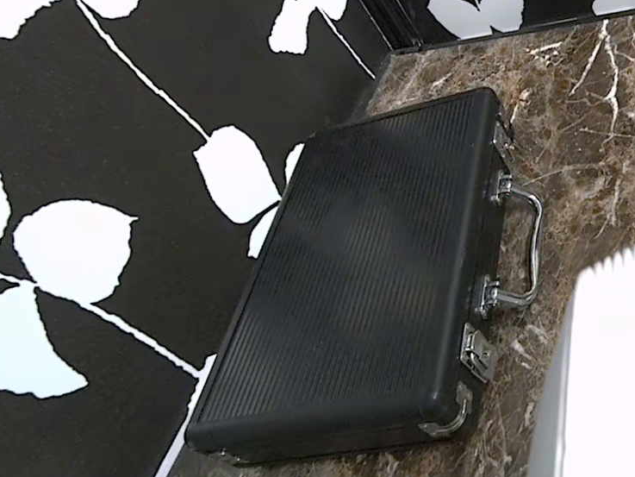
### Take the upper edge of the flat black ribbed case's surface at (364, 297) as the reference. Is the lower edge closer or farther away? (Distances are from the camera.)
Closer

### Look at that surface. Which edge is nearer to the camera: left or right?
Right

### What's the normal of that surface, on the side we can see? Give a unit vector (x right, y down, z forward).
(-0.58, -0.58, -0.57)

